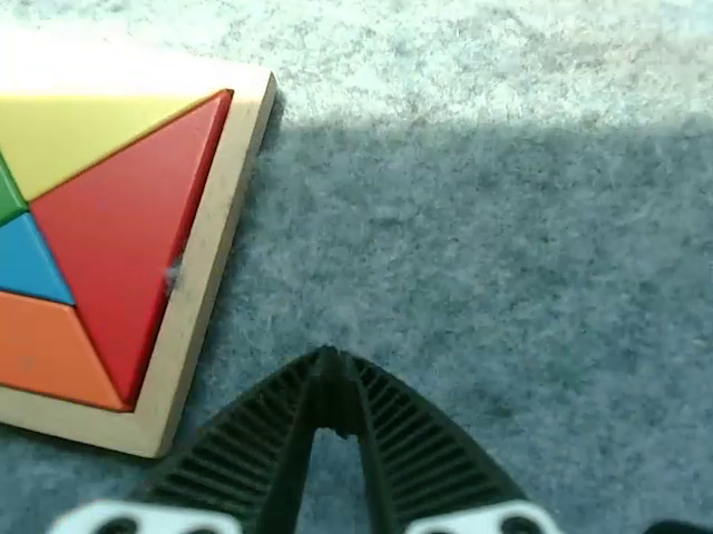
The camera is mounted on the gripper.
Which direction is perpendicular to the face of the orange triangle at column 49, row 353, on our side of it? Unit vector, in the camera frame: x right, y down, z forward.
[-0.10, -0.20, -0.97]

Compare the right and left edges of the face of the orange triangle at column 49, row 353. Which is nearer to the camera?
right

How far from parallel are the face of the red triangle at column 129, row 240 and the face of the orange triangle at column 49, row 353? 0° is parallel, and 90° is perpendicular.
3°

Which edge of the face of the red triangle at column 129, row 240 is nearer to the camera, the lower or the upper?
lower

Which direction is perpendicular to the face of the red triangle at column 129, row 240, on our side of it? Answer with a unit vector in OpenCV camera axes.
[-0.06, -0.24, -0.97]

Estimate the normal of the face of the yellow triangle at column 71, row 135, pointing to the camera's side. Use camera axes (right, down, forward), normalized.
[-0.08, -0.30, -0.95]

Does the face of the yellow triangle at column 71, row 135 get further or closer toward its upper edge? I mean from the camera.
further

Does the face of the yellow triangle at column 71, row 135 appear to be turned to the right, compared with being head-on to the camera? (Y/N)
N

